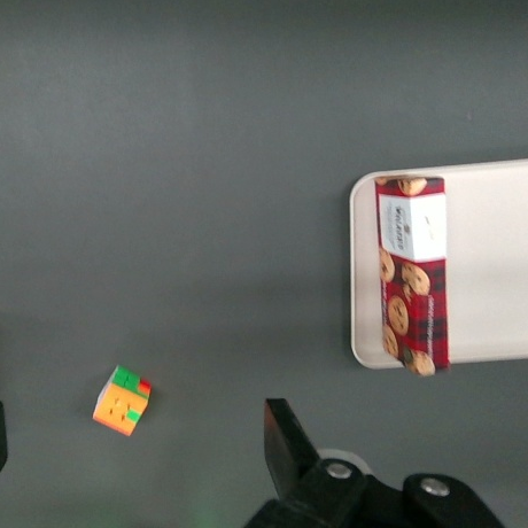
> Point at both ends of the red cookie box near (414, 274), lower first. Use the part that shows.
(414, 374) and (413, 175)
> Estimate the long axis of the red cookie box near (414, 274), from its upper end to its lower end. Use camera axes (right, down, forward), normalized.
[0.08, 0.96, 0.26]
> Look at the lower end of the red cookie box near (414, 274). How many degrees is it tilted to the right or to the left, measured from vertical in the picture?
Right by 1°.
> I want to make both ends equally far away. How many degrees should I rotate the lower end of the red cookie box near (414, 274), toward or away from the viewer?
Turn it toward the viewer by 17°.
